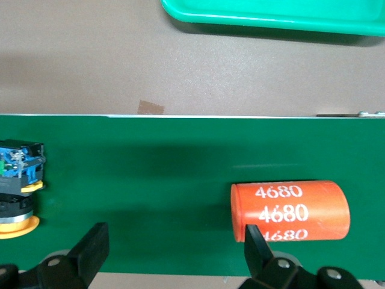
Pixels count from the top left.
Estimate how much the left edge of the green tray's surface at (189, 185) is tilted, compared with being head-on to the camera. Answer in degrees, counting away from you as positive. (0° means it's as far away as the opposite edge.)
3
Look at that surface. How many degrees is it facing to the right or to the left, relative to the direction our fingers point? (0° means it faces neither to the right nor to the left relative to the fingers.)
2 deg left
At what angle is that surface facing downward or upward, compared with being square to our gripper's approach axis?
1 deg down
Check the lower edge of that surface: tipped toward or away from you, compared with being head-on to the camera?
Away
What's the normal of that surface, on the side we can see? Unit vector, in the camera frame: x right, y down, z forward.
[-0.04, 0.13, -0.99]
